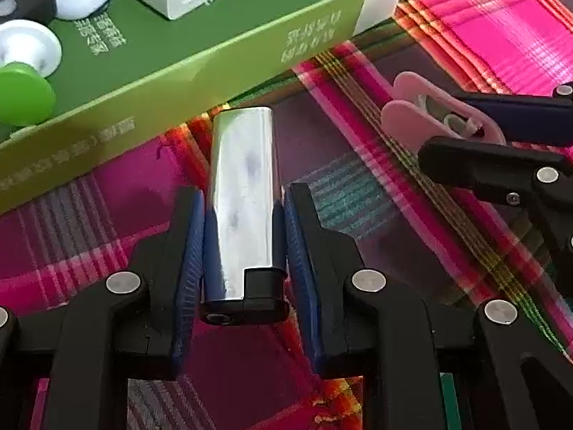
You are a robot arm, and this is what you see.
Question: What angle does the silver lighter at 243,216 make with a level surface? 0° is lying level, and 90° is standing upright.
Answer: 8 degrees.

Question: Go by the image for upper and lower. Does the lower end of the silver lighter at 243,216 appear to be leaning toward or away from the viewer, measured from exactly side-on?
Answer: Toward.

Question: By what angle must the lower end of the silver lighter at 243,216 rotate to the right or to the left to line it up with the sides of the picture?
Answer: Turn it left by 2 degrees.

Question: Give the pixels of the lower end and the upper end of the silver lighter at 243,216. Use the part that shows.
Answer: 247,325 and 238,106

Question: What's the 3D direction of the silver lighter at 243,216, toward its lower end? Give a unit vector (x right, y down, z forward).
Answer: (0.10, 0.85, -0.52)

